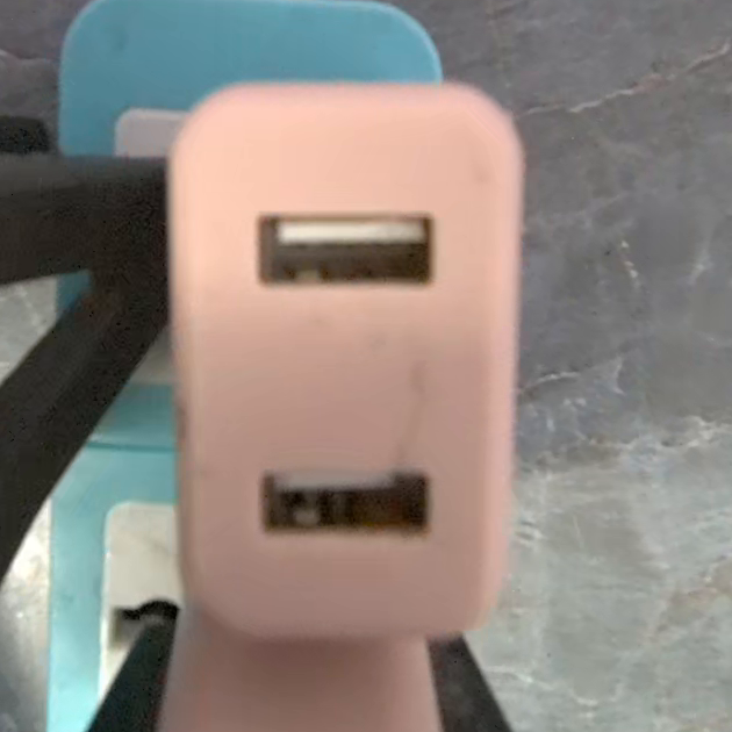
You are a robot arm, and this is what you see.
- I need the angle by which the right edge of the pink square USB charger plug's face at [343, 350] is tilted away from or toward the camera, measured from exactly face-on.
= Away from the camera by 2°
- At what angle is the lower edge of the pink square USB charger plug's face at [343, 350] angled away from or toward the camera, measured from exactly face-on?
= Away from the camera by 15°
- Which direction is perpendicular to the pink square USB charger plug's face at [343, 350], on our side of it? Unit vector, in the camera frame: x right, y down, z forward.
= (0.06, 0.28, -0.96)
